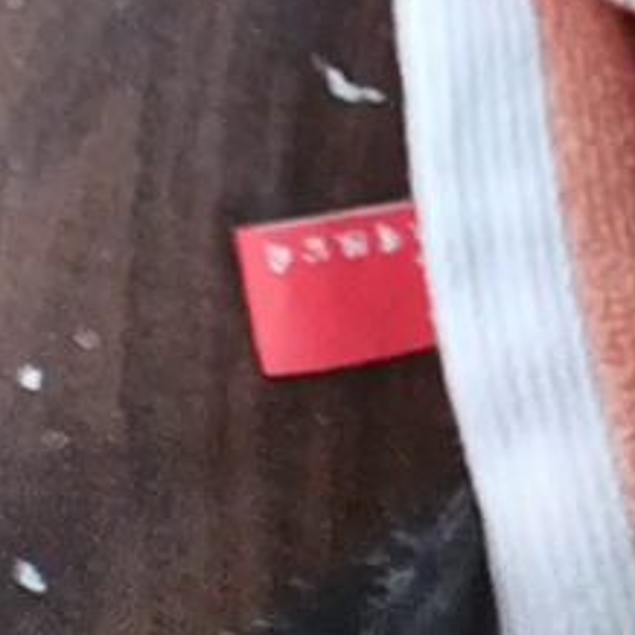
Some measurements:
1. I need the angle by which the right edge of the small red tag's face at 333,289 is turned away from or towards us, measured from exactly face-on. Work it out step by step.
Normal (right, down, forward): x=-0.03, y=0.06, z=-1.00
Result: Towards by 1 degree.
